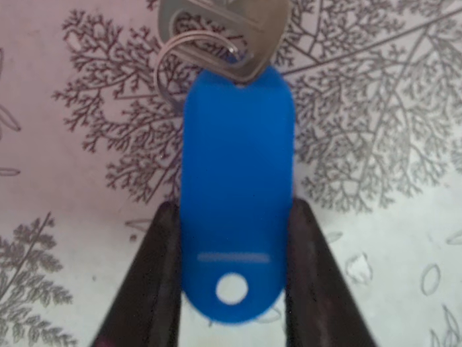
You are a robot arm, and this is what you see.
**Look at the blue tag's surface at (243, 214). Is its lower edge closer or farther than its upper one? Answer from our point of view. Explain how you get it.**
Normal (right, down, forward): x=-0.03, y=0.46, z=-0.89
Result: farther

